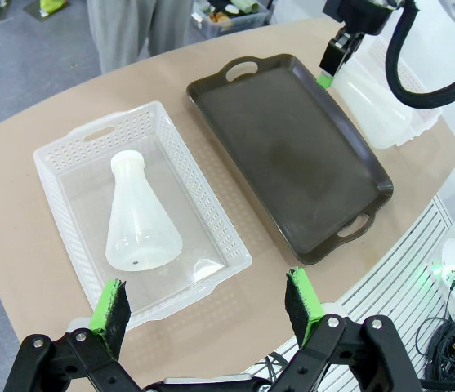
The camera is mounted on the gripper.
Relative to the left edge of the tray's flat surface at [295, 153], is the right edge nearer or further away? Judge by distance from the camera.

Further away.

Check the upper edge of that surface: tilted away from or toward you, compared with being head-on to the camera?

Away.

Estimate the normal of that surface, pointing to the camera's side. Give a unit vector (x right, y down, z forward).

(0.21, -0.33, -0.92)

